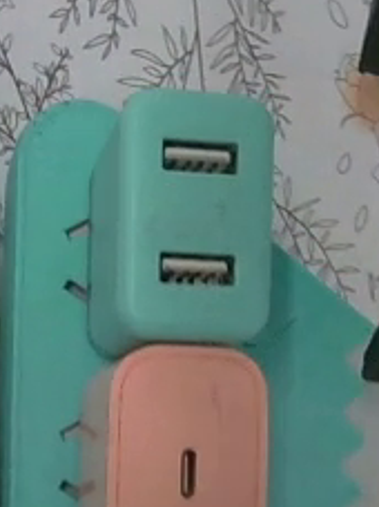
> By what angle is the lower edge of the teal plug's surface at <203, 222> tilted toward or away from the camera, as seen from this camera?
8° toward
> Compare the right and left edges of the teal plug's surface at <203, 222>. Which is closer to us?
left
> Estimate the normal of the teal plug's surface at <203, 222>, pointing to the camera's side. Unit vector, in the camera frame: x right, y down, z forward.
(0.28, -0.11, -0.95)
